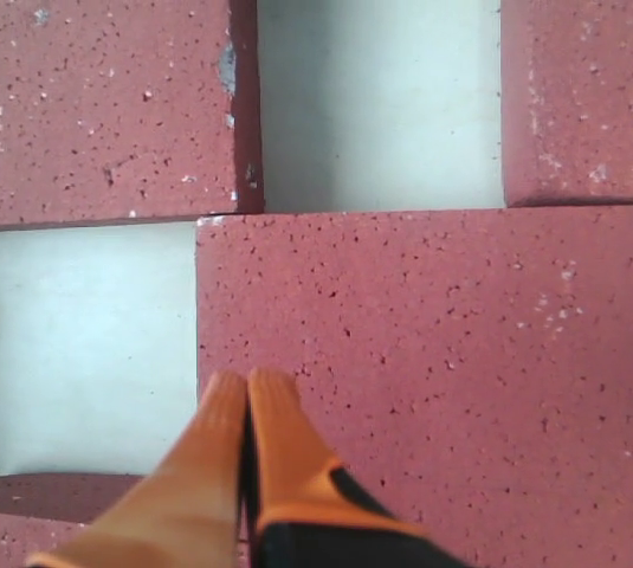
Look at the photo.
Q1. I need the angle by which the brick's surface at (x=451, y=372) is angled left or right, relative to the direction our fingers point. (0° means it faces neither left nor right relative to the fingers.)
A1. left by 16 degrees

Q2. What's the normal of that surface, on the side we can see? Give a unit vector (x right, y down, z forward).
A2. (-0.14, 0.07, -0.99)

